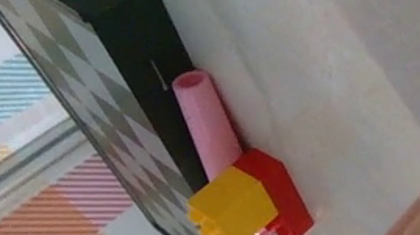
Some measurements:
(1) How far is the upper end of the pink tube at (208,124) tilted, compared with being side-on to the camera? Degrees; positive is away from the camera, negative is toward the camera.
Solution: -33
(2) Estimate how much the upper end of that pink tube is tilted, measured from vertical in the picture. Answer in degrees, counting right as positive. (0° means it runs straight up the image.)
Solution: -21
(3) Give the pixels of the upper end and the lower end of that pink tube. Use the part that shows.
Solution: (188,72) and (228,174)
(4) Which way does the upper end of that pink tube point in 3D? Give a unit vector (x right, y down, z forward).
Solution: x=-0.28, y=-0.80, z=-0.53
